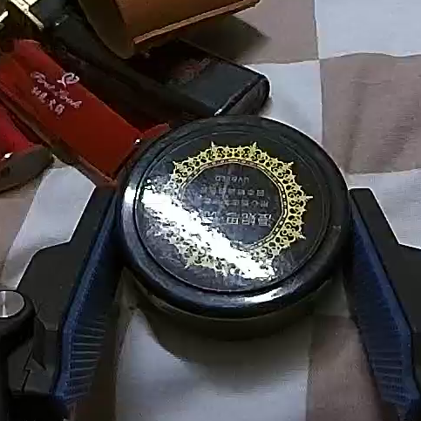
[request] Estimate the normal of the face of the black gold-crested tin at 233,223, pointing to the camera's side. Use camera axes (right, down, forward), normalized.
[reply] [-0.05, -0.43, -0.90]
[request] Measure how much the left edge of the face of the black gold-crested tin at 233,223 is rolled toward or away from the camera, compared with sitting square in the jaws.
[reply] 1° away
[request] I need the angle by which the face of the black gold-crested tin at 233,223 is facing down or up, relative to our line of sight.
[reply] 24° up
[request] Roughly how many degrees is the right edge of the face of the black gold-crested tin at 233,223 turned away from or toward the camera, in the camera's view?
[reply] 1° toward
